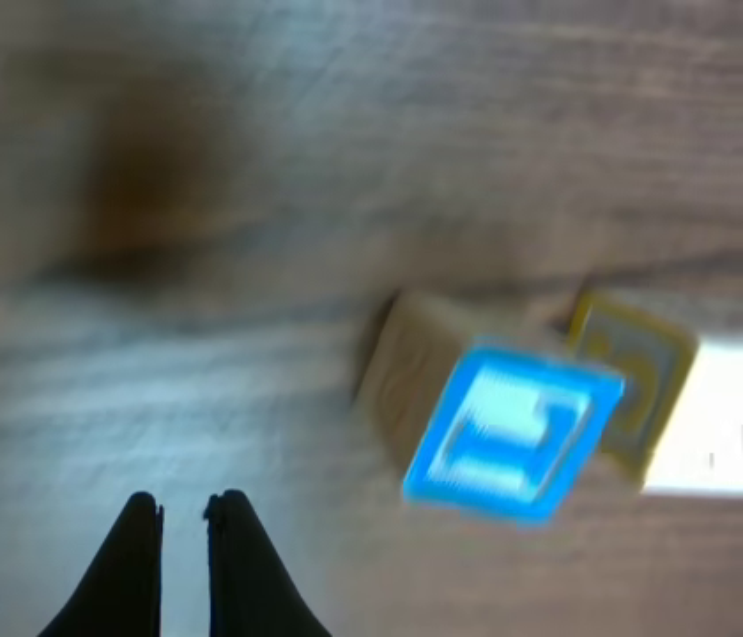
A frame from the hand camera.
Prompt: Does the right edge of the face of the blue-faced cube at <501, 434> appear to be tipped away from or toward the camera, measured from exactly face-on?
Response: away from the camera

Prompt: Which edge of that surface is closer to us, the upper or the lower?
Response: the upper edge

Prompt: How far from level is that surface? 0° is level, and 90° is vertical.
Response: 4°

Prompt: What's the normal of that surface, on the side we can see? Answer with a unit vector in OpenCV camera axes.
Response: [0.27, 0.31, -0.91]

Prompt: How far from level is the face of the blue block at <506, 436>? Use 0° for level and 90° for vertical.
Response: 4°

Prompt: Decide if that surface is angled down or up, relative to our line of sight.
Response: down

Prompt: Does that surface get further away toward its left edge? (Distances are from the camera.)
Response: no

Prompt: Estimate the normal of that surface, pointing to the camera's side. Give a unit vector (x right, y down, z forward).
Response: [0.27, 0.31, -0.91]

